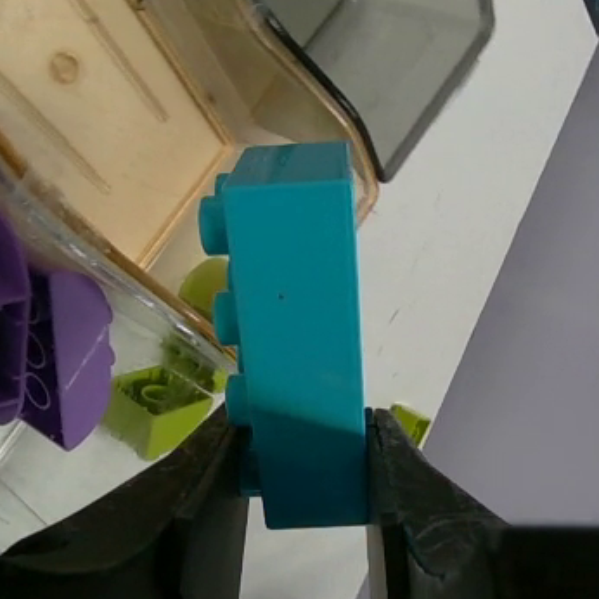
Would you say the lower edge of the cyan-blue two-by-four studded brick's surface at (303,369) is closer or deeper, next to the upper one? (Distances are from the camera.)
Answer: Deeper
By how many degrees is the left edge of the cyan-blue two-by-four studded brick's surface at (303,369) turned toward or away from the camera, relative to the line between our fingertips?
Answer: 2° toward
